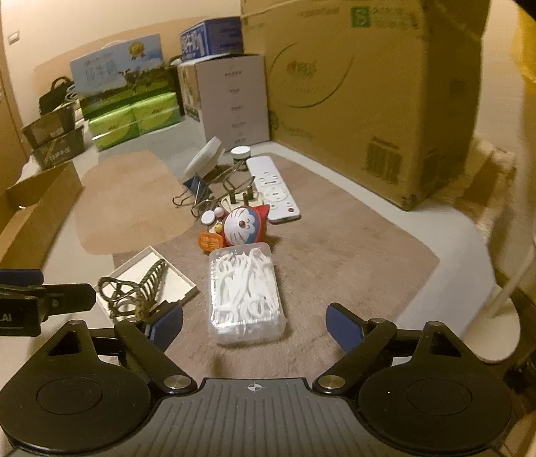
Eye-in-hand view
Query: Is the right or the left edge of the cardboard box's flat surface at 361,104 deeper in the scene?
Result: The left edge.
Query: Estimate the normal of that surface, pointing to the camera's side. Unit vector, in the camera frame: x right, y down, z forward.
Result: (-0.83, 0.39, -0.39)
